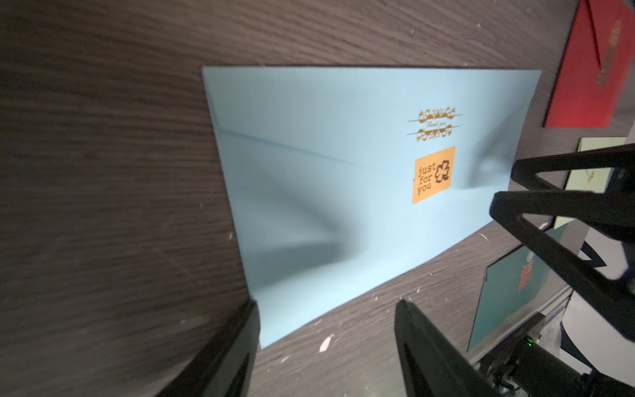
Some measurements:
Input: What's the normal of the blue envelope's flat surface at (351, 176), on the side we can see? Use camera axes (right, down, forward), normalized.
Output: x=0.47, y=0.30, z=-0.83
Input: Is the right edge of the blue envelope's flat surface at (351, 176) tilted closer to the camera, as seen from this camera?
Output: No.
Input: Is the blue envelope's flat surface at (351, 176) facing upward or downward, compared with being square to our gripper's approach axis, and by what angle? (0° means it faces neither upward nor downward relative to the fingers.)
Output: 8° up.
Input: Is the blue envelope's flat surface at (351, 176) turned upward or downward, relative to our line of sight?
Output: Down.
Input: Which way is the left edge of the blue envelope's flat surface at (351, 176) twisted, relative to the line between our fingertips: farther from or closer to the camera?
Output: Closer.
